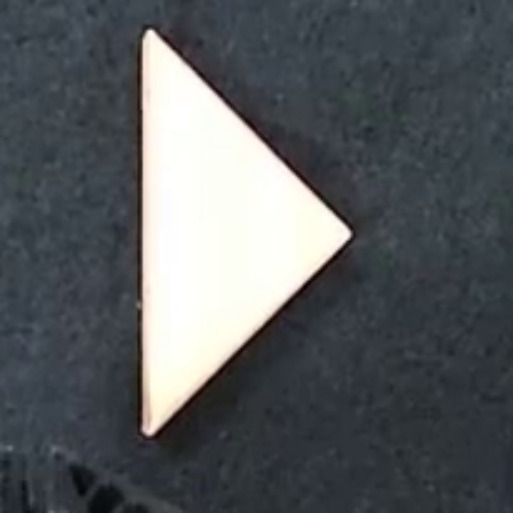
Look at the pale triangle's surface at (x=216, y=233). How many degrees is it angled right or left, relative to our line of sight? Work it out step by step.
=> Normal (right, down, forward): (0.14, -0.06, -0.99)
Result: Right by 6 degrees
